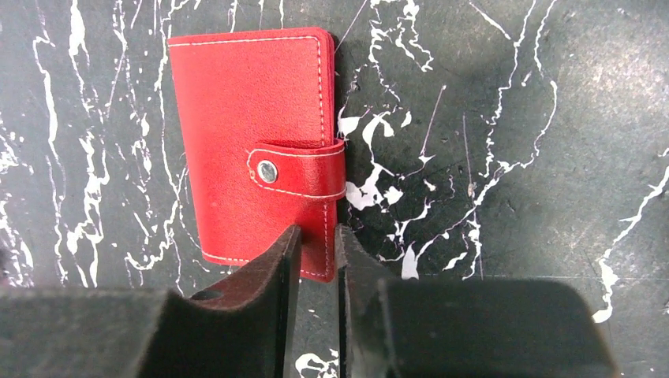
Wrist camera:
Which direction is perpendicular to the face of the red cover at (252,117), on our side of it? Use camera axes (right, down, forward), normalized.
(-0.33, 0.31, -0.89)

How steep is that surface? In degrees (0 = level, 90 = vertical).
6 degrees

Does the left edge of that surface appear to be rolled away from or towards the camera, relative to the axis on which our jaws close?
away

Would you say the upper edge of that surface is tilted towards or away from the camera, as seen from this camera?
towards

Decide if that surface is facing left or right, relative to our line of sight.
left

